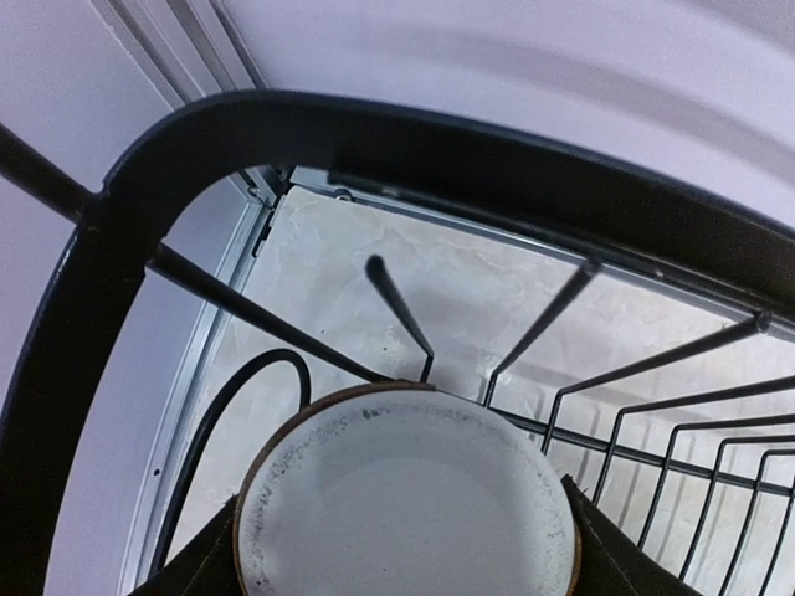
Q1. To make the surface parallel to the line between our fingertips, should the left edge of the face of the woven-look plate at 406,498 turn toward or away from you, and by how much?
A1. turn it away from me by 2 degrees

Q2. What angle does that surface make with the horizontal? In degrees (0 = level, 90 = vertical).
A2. 7 degrees

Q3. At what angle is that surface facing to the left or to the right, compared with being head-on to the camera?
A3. right by 2 degrees

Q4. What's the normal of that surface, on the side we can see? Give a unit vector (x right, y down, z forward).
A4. (0.01, -0.29, -0.96)

